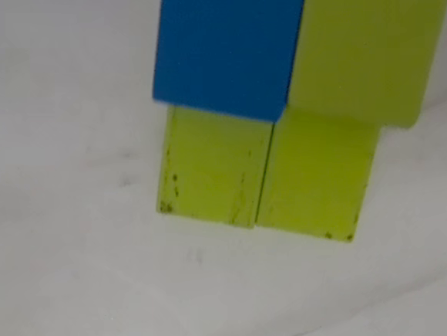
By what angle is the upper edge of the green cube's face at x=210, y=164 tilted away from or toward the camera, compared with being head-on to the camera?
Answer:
toward by 6 deg
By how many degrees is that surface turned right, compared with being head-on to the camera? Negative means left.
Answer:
-3
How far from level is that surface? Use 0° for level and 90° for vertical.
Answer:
2 deg
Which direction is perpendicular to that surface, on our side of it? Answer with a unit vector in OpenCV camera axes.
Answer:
[-0.02, 0.11, -0.99]
